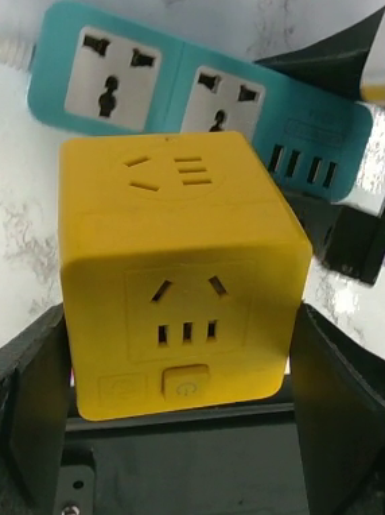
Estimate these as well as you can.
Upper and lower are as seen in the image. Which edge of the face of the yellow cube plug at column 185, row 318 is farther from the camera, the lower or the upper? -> lower
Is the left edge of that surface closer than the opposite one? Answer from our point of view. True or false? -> true
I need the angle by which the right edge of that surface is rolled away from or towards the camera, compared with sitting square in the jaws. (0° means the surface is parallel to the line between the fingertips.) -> away by 10°
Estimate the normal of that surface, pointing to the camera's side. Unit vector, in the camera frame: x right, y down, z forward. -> [0.18, 0.55, -0.81]
